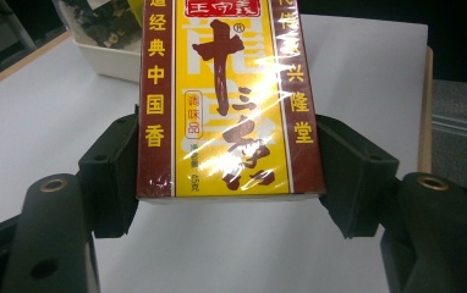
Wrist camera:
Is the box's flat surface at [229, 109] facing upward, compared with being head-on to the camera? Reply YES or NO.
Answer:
YES
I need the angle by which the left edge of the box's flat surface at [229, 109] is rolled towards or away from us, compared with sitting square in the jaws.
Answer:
0°
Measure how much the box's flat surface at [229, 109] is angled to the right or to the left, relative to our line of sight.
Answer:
5° right
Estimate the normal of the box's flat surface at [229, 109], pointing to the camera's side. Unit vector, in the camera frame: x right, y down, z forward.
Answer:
(0.10, -0.26, -0.96)
